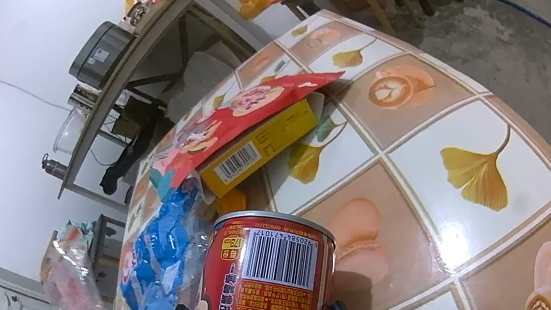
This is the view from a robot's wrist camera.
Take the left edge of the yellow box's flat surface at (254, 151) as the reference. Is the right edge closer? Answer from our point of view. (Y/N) N
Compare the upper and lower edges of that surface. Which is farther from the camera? The lower edge.
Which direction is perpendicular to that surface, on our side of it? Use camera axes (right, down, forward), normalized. (0.42, 0.22, -0.88)
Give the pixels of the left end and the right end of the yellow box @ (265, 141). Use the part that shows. (205, 186) and (327, 101)
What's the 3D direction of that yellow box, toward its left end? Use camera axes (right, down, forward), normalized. (-0.79, 0.57, -0.23)
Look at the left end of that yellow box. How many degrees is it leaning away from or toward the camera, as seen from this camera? 14° toward the camera.
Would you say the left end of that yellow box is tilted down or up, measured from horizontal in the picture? Down.
